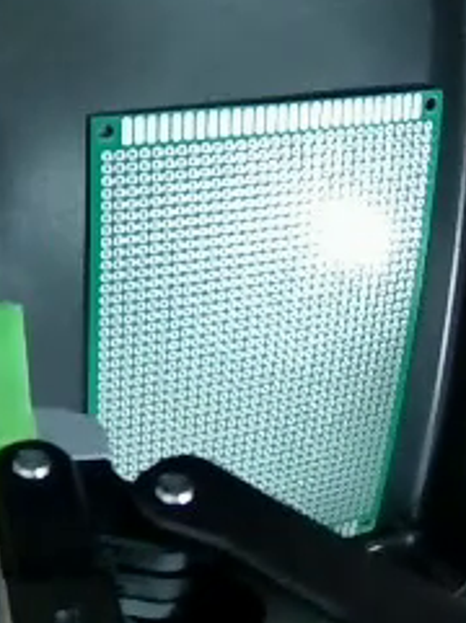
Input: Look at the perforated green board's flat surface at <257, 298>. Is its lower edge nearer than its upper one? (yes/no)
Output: No.
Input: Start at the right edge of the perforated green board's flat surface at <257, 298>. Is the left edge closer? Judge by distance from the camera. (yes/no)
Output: Yes.
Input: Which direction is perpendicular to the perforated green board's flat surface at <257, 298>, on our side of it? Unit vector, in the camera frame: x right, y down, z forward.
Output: (0.36, 0.48, -0.80)
